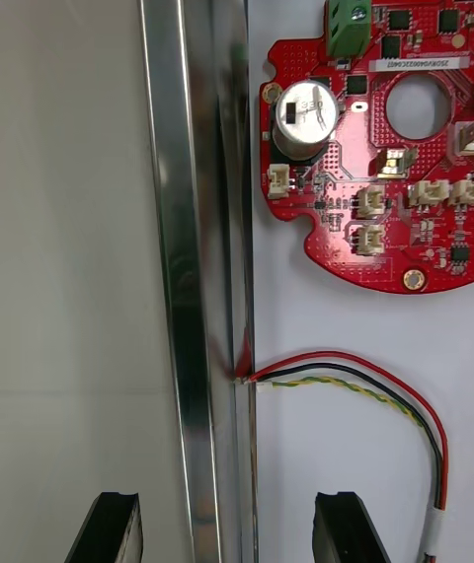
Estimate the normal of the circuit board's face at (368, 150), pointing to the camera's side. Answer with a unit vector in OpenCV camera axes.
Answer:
[-0.03, 0.01, -1.00]
